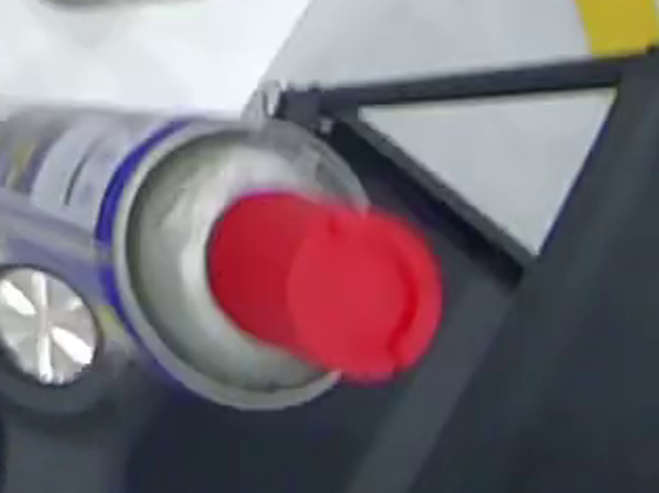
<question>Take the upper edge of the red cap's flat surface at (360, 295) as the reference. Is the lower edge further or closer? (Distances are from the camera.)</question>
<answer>Further.</answer>
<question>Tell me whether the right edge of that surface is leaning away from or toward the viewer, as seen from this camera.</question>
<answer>Away.</answer>
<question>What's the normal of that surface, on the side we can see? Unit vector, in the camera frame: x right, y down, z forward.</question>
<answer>[0.54, 0.12, -0.83]</answer>
